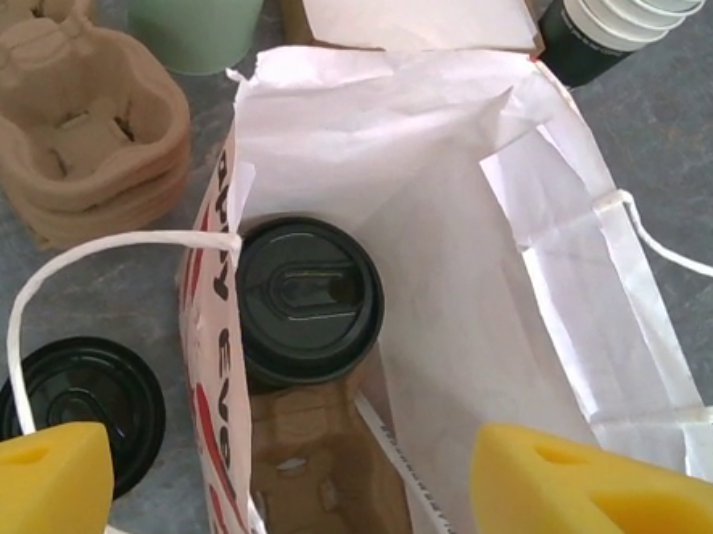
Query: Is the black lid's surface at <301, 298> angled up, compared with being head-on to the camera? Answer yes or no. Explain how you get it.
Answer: Normal (right, down, forward): [0.31, -0.32, -0.89]
Result: yes
